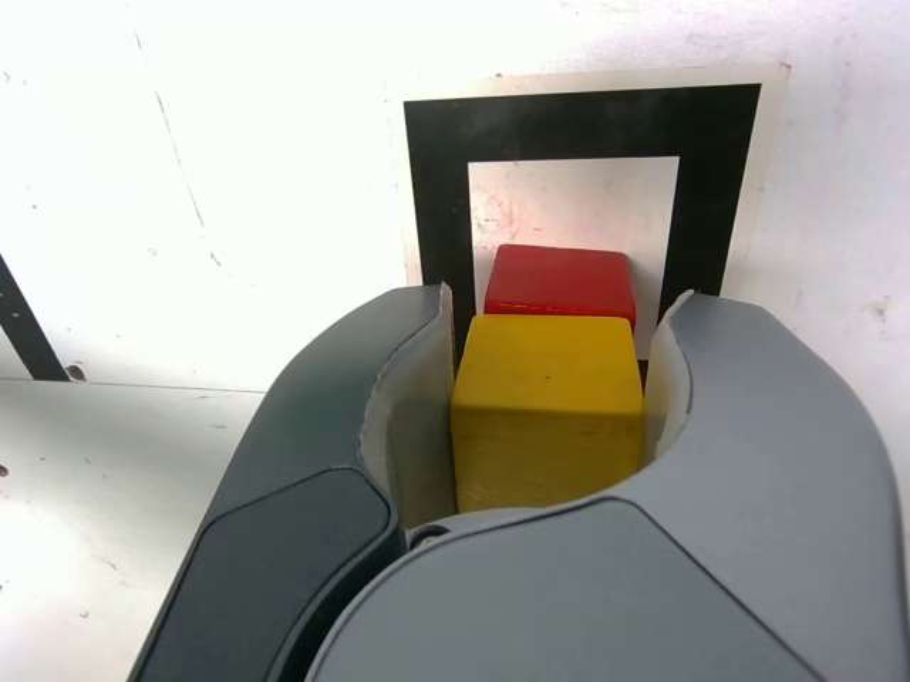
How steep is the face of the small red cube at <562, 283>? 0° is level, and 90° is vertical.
88 deg

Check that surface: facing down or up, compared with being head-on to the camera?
Up

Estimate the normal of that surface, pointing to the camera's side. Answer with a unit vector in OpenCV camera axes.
(-0.01, -0.83, -0.55)

